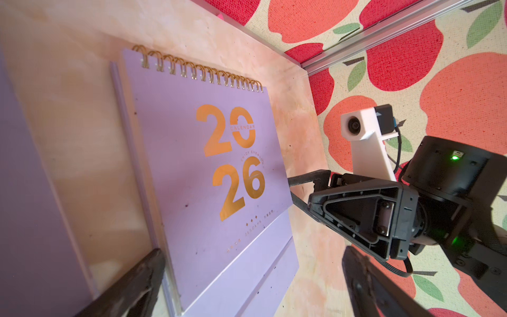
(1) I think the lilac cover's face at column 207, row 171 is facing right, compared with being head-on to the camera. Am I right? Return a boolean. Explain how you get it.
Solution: Normal (right, down, forward): x=0.77, y=-0.16, z=-0.61
Result: true
